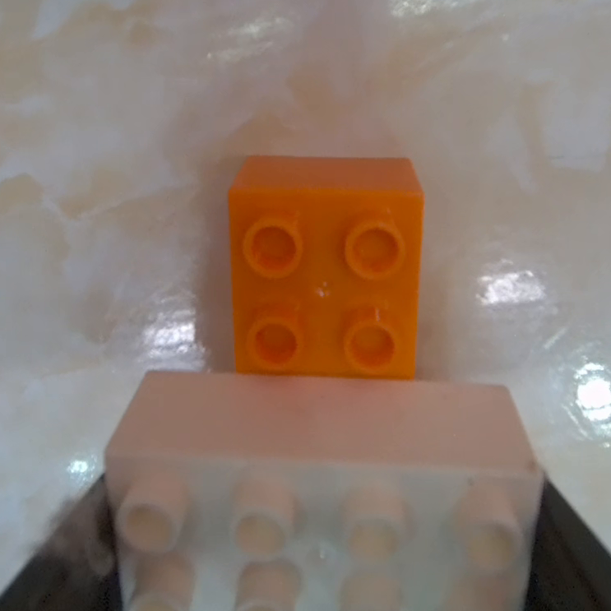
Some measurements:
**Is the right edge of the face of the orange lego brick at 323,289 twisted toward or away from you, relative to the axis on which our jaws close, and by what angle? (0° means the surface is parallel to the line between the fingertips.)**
toward me by 1 degree

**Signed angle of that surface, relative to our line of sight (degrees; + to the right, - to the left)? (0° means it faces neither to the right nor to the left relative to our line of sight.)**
0

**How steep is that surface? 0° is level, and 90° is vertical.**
1 degree

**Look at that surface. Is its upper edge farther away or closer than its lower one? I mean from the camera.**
closer

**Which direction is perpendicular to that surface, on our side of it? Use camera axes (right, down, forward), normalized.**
(-0.03, 0.48, -0.88)

